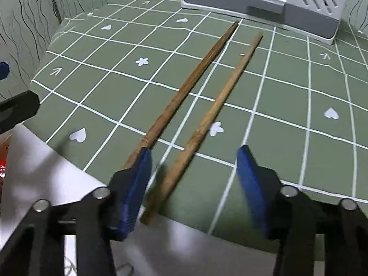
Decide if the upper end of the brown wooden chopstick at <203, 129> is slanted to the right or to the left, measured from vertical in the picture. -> Right
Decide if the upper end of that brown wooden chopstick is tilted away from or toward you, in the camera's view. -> Away
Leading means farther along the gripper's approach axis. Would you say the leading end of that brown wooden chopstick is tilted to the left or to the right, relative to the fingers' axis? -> Right
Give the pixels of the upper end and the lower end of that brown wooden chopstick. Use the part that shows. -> <261, 32> and <141, 222>
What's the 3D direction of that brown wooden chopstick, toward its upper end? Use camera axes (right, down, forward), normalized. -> (0.50, -0.75, 0.43)
